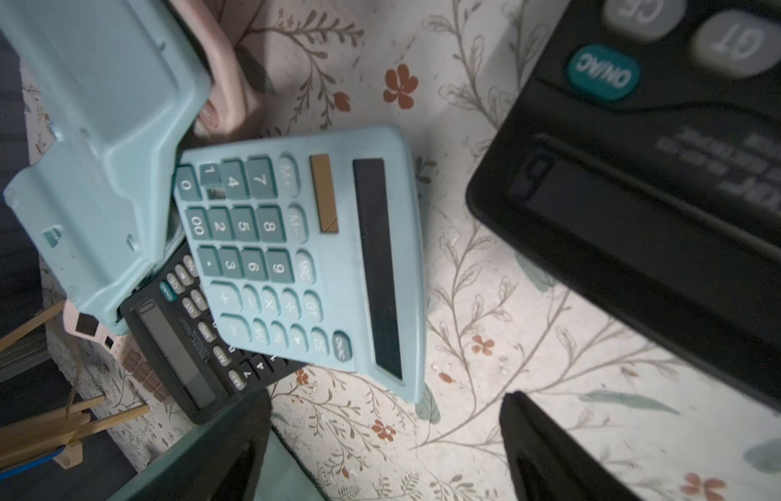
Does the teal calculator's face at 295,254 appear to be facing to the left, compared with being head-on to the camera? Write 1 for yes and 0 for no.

1

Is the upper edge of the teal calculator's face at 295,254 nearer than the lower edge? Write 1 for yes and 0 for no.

1

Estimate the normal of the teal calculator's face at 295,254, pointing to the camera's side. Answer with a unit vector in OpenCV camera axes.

(-0.34, 0.35, -0.87)

